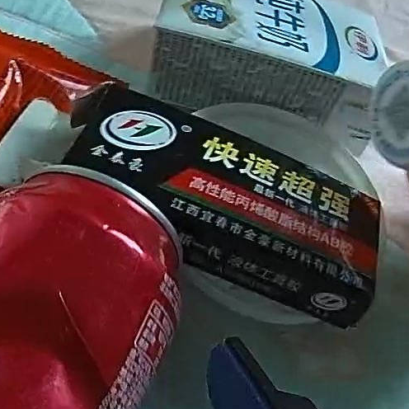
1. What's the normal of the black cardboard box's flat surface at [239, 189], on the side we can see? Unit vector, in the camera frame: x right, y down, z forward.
(0.26, -0.60, -0.76)
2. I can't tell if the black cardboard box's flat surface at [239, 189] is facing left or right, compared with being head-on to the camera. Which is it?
right
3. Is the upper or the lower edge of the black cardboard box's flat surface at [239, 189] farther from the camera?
upper
